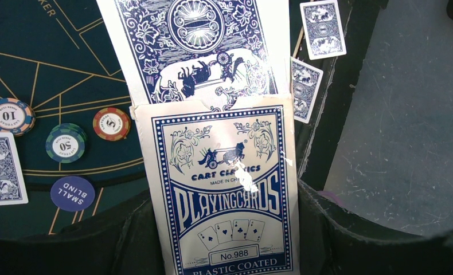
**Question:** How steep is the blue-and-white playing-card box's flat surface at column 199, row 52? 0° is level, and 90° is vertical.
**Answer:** 4 deg.

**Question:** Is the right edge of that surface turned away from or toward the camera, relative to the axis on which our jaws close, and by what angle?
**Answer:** Away by 16 deg.

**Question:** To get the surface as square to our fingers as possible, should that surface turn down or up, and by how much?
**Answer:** Turn it down by 42 deg.

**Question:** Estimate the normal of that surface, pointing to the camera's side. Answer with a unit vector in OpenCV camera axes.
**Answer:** x=0.20, y=0.11, z=-0.97

